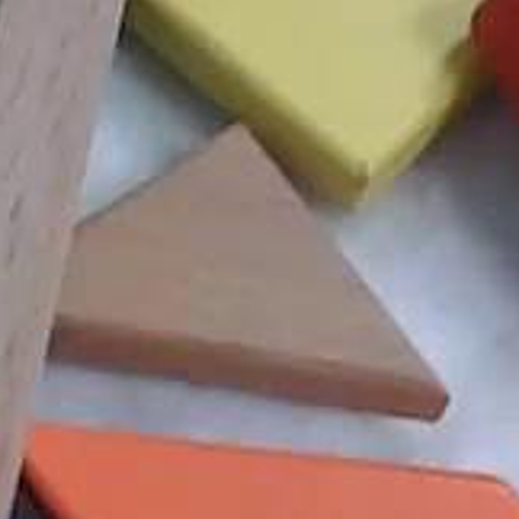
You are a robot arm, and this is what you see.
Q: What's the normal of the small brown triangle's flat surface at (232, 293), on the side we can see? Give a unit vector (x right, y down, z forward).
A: (0.10, -0.40, -0.91)
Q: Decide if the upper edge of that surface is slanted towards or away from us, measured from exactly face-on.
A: away from us
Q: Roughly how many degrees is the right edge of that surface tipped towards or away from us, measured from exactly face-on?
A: 5° away from us
